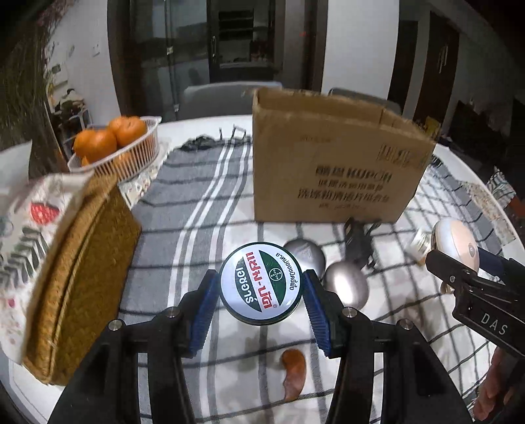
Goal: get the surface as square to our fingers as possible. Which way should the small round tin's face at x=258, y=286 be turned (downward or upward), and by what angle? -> Turn it down by 45 degrees.
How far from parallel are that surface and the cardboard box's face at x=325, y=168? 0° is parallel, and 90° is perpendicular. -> 78 degrees.
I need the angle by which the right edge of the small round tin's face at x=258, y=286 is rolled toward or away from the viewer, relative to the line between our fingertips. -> Toward by 3 degrees.
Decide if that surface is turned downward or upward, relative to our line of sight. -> Up.
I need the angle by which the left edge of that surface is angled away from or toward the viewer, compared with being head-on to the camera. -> Away by 3 degrees.
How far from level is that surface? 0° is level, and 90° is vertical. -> 12 degrees.
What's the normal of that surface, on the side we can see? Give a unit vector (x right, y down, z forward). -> [-0.03, -0.54, -0.84]
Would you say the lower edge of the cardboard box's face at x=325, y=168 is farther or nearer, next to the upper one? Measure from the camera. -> Farther.
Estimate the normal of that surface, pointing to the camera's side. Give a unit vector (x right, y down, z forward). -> [-0.08, 0.70, -0.70]
